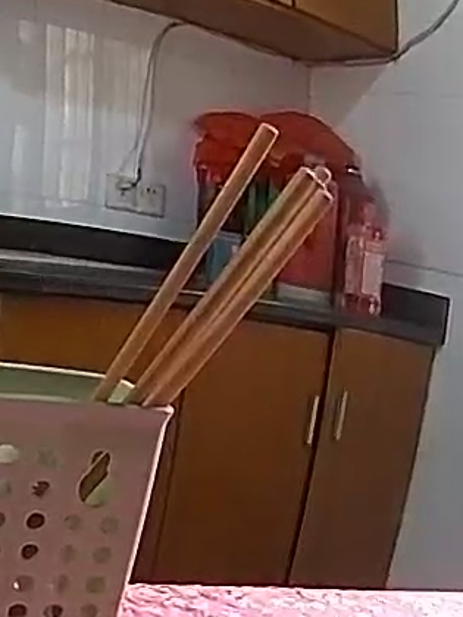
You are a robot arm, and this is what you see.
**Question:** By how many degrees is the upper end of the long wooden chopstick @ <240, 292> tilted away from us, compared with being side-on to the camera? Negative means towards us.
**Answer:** 3

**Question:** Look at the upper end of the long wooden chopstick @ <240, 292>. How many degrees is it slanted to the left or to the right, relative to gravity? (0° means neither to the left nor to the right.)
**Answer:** Right by 30°

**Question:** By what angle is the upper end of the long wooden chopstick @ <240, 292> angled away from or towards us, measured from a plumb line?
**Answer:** Away by 4°

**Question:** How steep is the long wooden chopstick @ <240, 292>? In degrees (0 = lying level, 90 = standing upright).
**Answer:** 60°

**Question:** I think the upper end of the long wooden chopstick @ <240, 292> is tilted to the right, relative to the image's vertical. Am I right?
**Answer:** Yes

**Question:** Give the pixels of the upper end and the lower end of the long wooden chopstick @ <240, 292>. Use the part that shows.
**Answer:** <328, 176> and <147, 406>

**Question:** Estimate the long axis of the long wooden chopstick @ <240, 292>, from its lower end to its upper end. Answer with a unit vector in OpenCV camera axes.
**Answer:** x=0.64, y=-0.77, z=0.03

